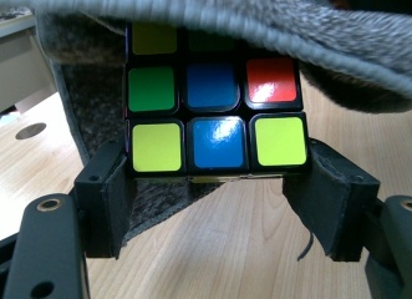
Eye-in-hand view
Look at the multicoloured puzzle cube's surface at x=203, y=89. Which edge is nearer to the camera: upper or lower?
The lower edge

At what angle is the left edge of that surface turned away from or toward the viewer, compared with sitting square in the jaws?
Away from the viewer by 2°

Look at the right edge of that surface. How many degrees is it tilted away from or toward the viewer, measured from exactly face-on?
Away from the viewer by 2°

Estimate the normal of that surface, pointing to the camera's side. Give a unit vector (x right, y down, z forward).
x=0.05, y=-0.10, z=-0.99

